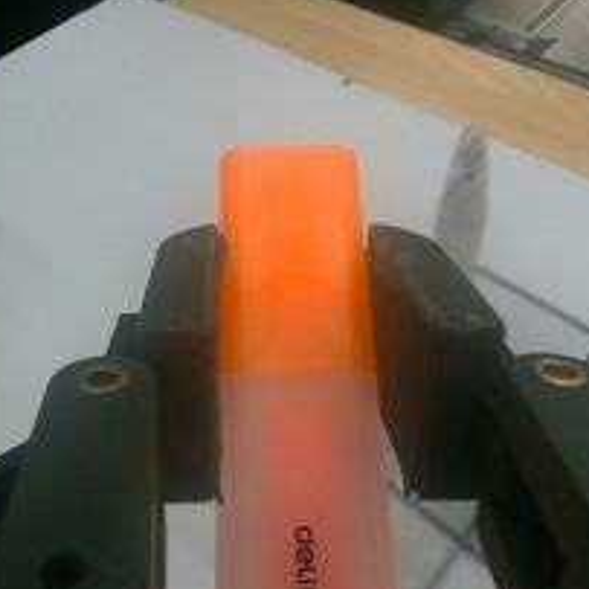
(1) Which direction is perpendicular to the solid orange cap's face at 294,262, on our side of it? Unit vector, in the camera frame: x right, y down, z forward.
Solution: [0.06, -0.39, -0.92]
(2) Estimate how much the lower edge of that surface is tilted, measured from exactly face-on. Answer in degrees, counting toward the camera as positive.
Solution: 26
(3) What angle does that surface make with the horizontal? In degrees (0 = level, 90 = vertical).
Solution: 15°
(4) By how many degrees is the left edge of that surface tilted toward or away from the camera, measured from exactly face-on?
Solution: toward the camera by 4°
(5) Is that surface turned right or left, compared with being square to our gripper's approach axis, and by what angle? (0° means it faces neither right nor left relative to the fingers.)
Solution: left by 1°
